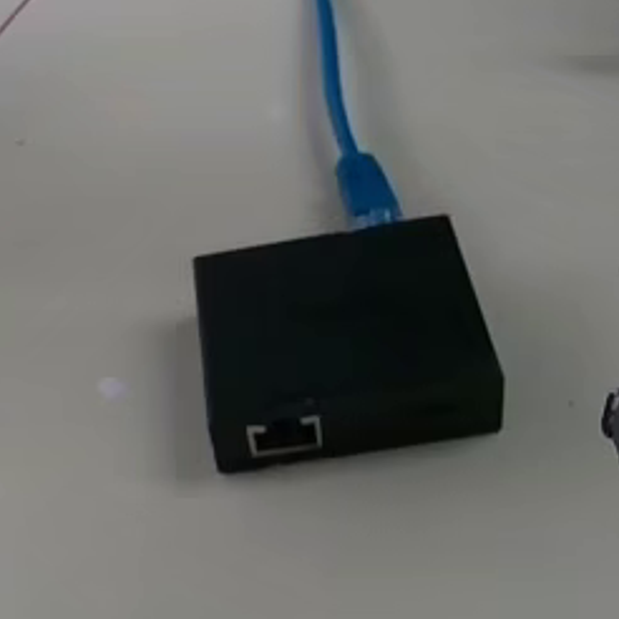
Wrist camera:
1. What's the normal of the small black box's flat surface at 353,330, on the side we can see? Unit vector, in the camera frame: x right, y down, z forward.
(-0.05, -0.62, -0.78)
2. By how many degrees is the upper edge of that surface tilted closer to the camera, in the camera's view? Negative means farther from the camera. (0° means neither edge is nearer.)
-37
